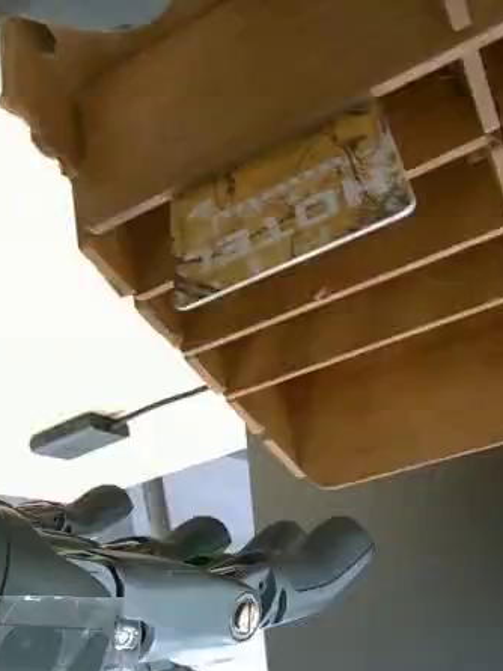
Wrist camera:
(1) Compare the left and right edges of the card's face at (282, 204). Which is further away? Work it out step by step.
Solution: Normal (right, down, forward): (-0.45, -0.53, -0.72)
Result: the left edge
